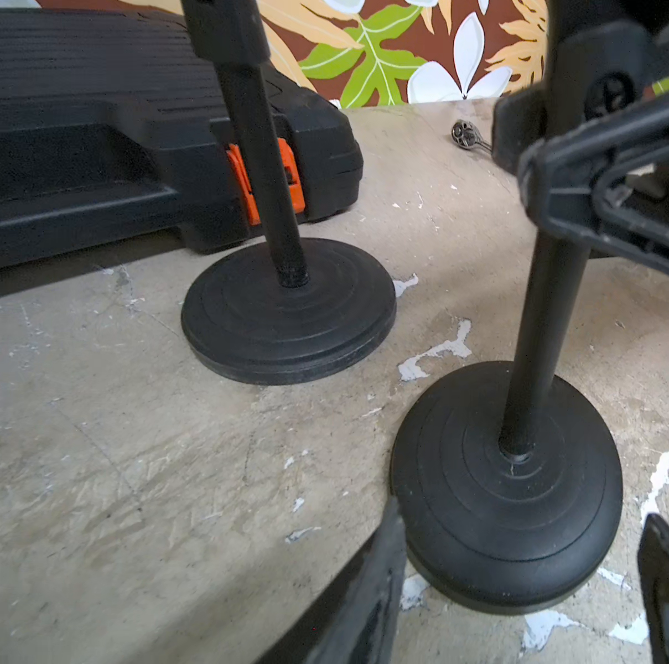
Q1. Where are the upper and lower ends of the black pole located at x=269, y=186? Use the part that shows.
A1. x=236, y=63 and x=295, y=287

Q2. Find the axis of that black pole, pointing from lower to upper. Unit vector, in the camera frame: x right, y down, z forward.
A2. x=-0.14, y=-0.72, z=-0.68

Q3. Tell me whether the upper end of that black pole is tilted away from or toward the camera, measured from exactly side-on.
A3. Toward the camera.

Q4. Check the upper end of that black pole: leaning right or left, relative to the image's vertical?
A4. Left.

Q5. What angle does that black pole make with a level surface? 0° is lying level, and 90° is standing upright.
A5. 89°.

